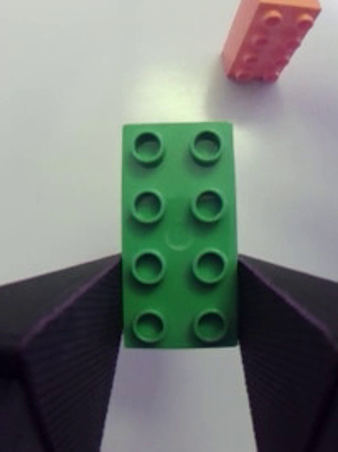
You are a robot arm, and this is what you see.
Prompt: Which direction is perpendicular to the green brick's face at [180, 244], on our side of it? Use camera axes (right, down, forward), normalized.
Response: x=-0.03, y=-0.01, z=-1.00

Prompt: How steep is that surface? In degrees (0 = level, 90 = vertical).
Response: 11°

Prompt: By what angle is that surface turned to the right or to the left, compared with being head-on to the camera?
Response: 0°

